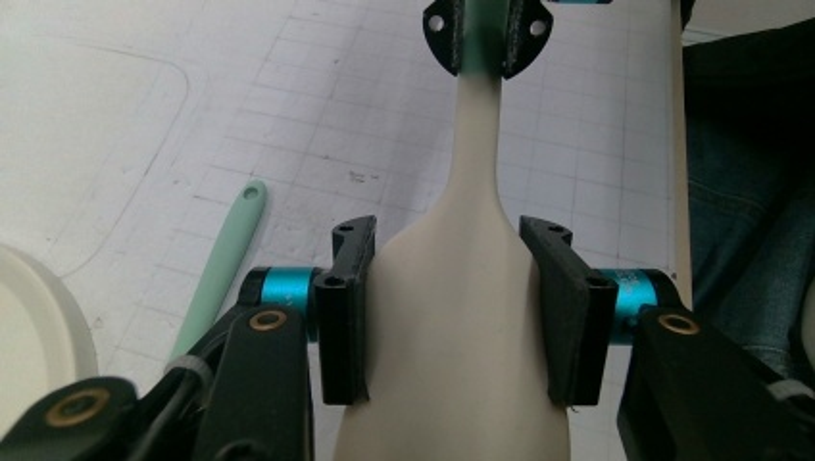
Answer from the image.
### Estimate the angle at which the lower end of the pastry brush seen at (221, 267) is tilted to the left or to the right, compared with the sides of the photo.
24 deg left

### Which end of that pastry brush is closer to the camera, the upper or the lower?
Lower

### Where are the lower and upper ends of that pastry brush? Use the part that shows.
(179, 362) and (259, 181)

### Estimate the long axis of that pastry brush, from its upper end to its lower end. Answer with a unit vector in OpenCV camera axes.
x=-0.24, y=0.89, z=-0.38

